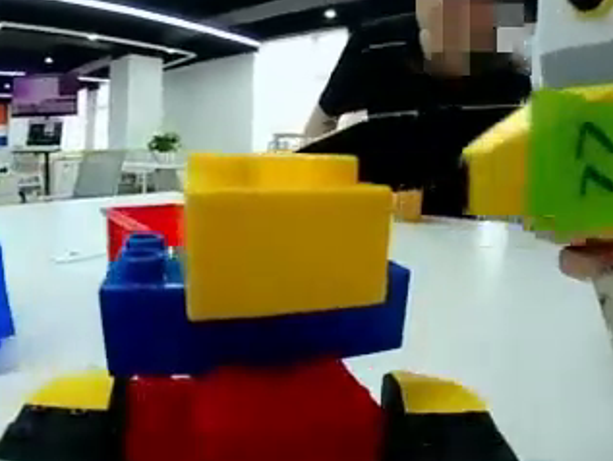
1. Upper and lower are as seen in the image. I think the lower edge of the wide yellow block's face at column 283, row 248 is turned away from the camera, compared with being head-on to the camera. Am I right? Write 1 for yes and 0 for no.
1
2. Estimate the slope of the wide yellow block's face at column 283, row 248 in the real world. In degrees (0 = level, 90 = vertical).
90°
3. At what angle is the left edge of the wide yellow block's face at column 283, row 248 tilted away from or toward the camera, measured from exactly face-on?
toward by 16°
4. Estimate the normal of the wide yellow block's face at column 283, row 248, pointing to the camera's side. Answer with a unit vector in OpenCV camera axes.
[0.32, 0.21, -0.93]
